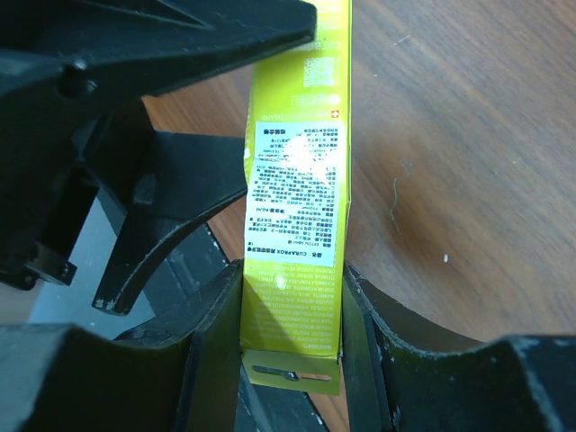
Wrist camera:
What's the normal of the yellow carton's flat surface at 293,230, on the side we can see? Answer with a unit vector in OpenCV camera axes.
[-0.16, -0.19, -0.97]
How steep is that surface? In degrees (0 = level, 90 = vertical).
21 degrees
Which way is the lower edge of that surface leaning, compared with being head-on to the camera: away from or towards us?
towards
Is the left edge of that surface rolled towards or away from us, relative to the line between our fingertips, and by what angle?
8 degrees away
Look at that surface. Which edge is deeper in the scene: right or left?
left
